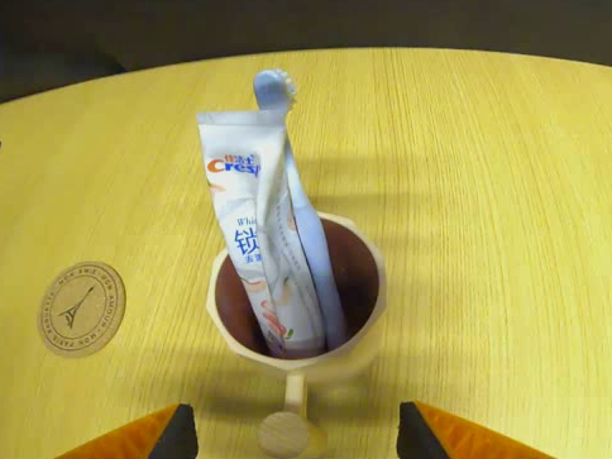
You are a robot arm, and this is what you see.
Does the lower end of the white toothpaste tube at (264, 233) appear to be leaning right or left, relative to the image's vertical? right
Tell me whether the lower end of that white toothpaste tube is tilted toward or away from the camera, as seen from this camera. away
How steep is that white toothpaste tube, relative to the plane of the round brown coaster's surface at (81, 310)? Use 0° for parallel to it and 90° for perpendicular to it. 54°
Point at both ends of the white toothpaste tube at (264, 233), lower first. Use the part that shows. (300, 358) and (229, 107)
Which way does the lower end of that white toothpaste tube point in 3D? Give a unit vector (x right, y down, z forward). (0.19, 0.91, 0.38)
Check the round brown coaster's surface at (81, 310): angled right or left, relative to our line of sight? left
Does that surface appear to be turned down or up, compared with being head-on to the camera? up
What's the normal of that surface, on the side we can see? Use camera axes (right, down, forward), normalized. (-0.16, -0.50, -0.85)
